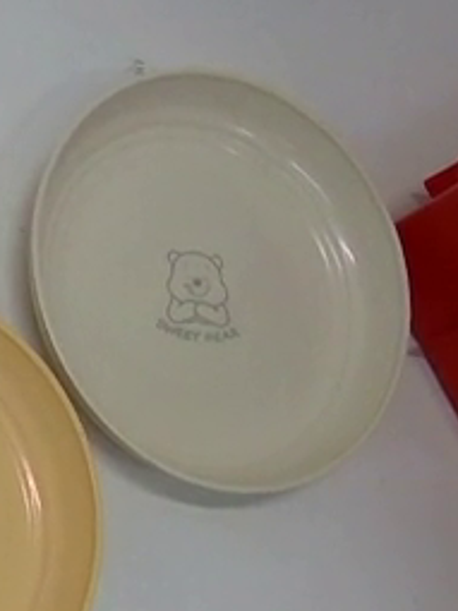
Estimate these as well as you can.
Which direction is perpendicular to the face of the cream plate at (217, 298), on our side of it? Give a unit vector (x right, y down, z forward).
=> (0.61, -0.33, -0.72)
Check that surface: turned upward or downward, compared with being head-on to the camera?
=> Up.
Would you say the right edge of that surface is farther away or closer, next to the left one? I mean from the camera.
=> Farther away.
